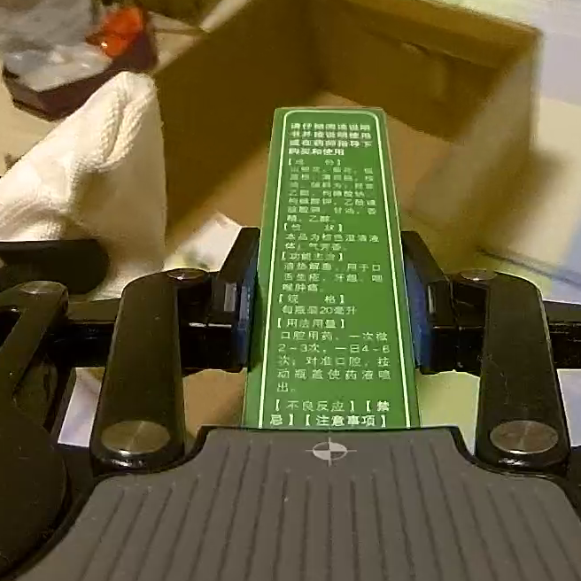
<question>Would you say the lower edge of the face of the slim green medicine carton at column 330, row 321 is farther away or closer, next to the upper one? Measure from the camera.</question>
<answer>closer</answer>
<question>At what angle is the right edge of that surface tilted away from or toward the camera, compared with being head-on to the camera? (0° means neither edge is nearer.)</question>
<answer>toward by 2°</answer>
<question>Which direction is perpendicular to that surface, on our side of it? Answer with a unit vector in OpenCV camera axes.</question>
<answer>(-0.06, -0.63, -0.78)</answer>
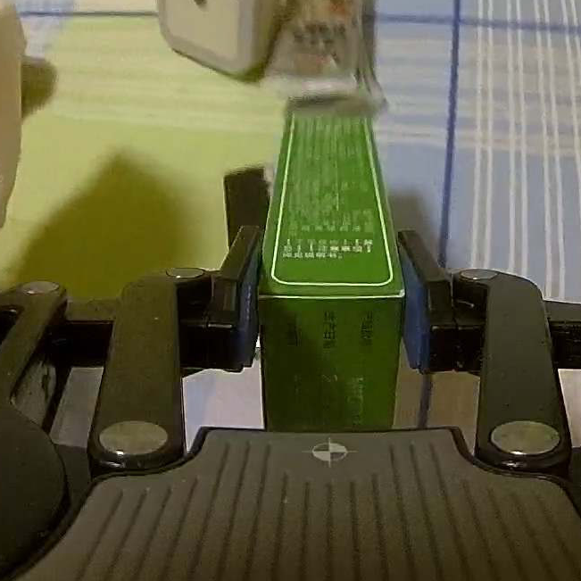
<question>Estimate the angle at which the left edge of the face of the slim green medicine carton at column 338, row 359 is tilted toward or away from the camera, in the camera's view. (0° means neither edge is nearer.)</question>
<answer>0°</answer>
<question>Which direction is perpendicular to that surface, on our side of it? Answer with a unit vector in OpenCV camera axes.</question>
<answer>(-0.06, 0.58, -0.82)</answer>
